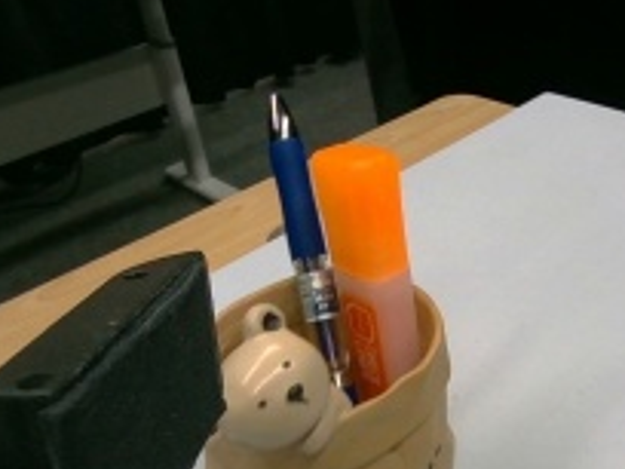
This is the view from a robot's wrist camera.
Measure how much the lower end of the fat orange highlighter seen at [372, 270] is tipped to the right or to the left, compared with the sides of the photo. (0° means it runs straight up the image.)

To the right by 10 degrees

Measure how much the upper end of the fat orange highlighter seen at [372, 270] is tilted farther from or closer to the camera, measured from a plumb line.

Farther from the camera by 14 degrees

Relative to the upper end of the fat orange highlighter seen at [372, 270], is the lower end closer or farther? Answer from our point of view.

Farther

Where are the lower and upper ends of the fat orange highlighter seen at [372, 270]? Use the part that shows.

[395, 394] and [348, 142]

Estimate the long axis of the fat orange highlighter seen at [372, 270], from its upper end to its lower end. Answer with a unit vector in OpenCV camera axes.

[0.20, 0.94, 0.28]

